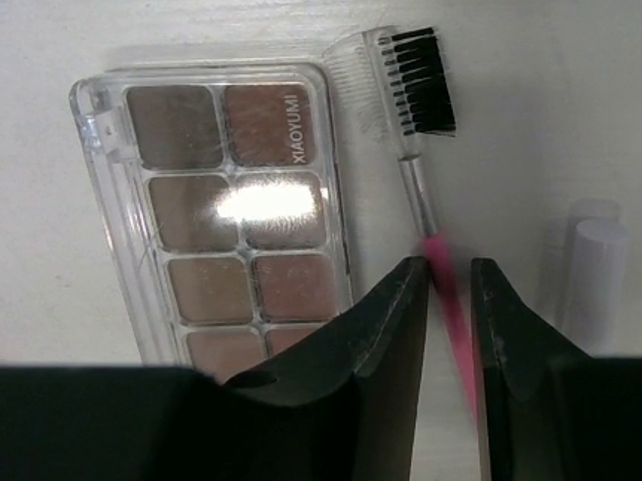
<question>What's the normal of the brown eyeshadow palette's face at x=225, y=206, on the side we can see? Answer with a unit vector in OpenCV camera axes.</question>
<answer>(-0.20, 0.44, -0.88)</answer>
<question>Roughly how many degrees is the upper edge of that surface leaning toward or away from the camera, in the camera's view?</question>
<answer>24 degrees toward the camera.</answer>
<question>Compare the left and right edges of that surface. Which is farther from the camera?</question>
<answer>The left edge.</answer>
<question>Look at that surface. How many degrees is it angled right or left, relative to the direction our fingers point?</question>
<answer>2 degrees right.</answer>
